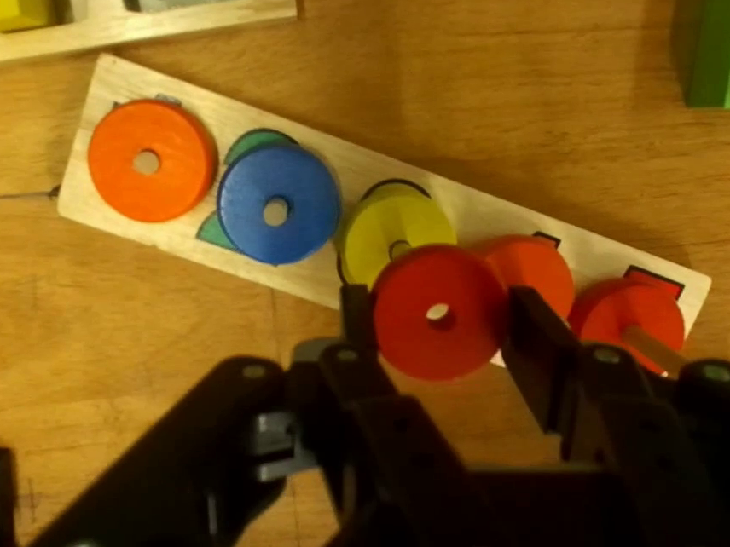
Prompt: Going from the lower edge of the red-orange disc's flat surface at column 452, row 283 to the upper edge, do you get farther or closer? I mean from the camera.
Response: closer

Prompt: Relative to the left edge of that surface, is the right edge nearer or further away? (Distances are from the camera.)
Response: further away

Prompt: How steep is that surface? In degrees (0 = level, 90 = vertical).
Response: 3 deg

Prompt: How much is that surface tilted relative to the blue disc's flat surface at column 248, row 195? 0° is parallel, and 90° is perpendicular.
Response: 3 deg

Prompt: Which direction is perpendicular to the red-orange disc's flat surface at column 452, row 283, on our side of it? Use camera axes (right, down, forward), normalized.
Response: [0.10, 0.21, -0.97]

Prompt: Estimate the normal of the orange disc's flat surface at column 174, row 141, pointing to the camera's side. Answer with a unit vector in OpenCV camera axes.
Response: [0.13, 0.18, -0.97]

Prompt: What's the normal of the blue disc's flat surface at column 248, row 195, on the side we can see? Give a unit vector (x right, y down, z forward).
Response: [0.11, 0.25, -0.96]

